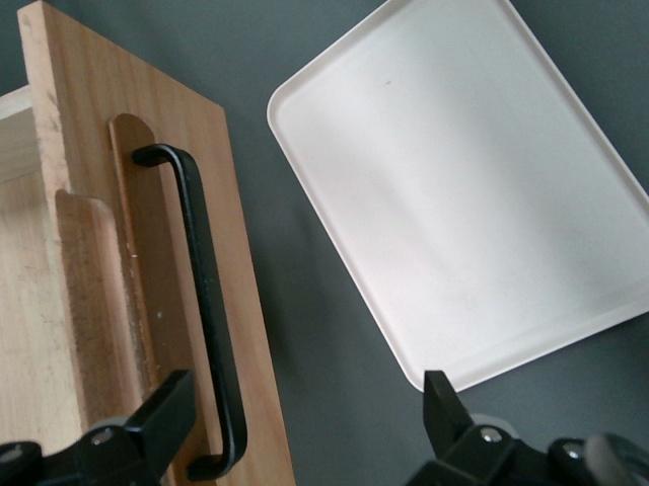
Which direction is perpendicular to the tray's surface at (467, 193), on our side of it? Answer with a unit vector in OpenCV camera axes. [-0.35, 0.01, -0.94]
